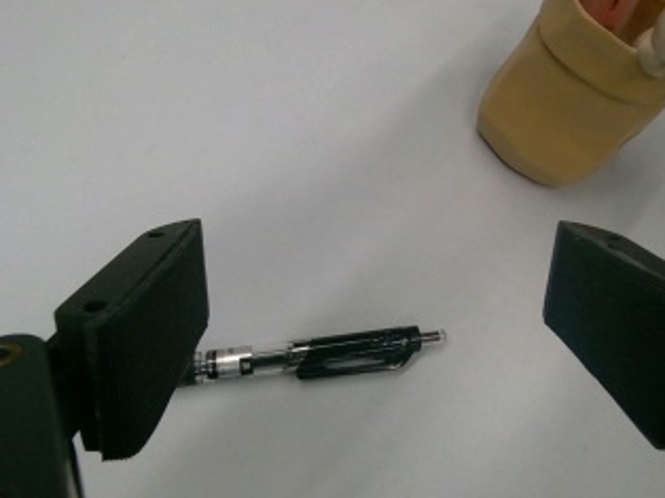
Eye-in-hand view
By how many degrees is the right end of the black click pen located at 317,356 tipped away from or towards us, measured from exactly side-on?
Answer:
Away from us by 7°
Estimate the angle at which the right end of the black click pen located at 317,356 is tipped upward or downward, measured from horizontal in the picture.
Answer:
Upward by 6°
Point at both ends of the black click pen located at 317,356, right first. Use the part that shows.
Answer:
446,343 and 182,370
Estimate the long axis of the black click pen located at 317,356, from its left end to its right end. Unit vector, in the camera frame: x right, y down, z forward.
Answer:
[0.99, -0.06, 0.16]
